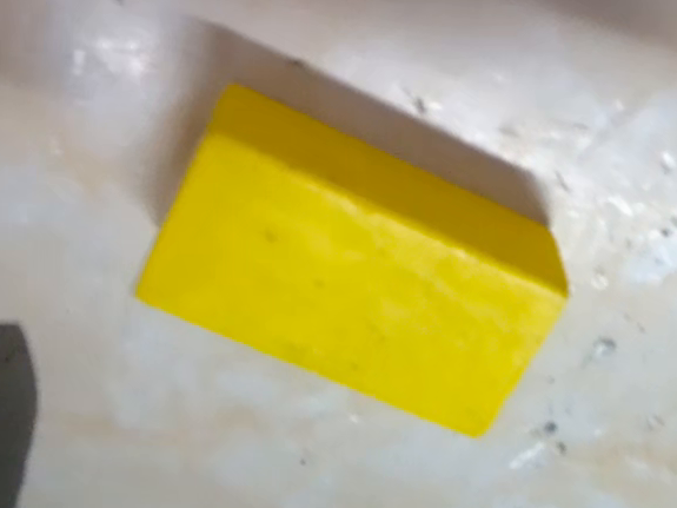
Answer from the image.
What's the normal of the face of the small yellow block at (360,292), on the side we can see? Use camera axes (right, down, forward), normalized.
(-0.05, 0.60, -0.80)
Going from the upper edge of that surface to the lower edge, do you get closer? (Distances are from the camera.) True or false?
False
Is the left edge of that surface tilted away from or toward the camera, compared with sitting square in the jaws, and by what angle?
Toward by 2°
